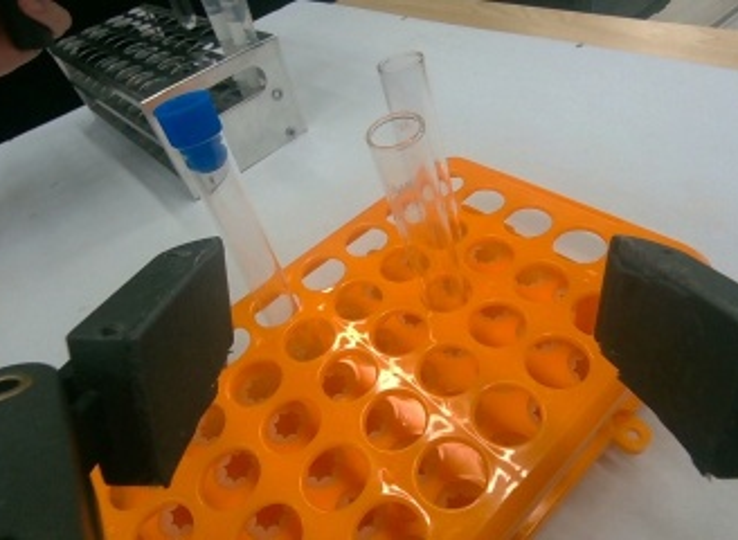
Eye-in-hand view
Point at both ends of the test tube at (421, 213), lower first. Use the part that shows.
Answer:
(450, 309) and (391, 113)
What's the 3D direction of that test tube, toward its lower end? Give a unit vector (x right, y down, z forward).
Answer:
x=0.29, y=0.63, z=0.72
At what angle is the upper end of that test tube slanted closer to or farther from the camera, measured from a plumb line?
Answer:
closer to the camera by 3 deg
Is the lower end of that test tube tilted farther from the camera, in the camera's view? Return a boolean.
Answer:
true
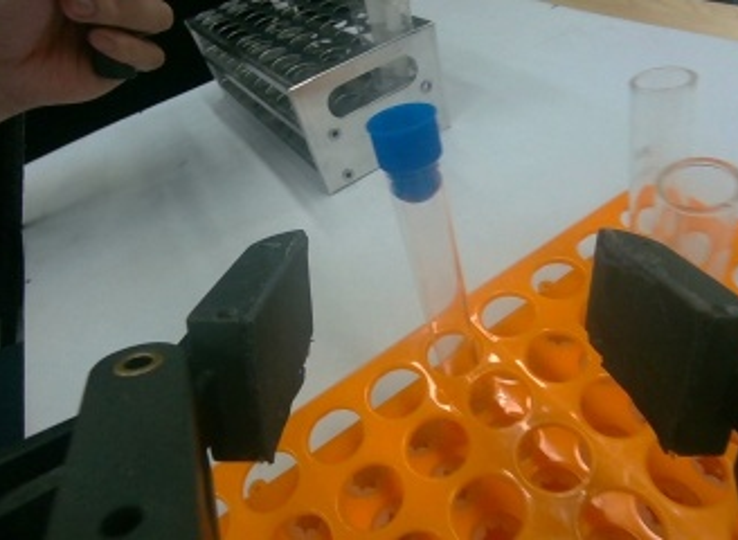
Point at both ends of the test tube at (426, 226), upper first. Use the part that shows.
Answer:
(399, 105) and (452, 342)
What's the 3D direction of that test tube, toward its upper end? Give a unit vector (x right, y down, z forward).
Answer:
x=-0.25, y=-0.73, z=-0.64
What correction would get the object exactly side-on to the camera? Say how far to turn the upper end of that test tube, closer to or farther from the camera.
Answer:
turn it farther from the camera by 39 deg
